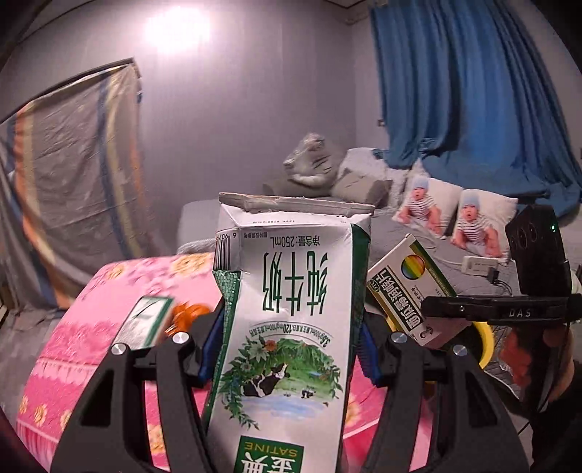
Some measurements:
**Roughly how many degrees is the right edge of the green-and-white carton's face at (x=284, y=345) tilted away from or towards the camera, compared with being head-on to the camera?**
towards by 3°

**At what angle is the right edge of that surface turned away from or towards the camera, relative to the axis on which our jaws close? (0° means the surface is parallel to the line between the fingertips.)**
towards by 2°

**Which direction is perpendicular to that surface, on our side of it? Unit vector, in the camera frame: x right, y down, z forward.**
x=-0.02, y=-0.53, z=-0.85

